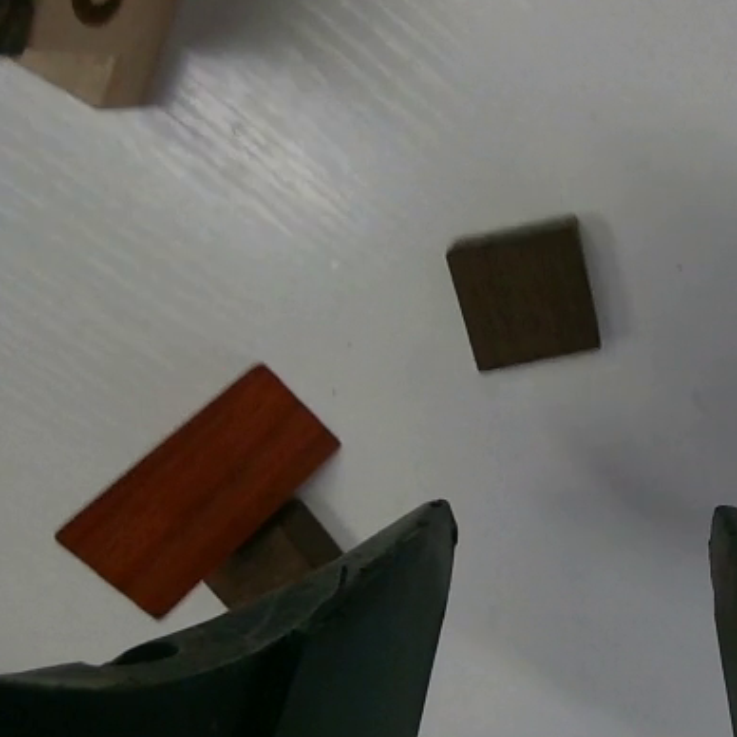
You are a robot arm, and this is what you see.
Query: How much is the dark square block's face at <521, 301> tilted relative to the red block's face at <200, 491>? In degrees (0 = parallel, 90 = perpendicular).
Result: 44 degrees
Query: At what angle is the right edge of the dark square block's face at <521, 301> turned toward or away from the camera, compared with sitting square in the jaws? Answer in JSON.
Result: {"direction": "away", "degrees": 3}
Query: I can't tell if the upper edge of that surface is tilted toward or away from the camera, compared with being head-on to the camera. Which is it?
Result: Toward
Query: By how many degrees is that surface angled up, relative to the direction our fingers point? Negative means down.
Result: 28
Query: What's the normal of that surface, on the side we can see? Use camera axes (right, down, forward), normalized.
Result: x=-0.25, y=0.31, z=-0.92
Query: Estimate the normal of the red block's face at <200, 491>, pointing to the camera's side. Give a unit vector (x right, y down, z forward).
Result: x=0.32, y=-0.17, z=-0.93
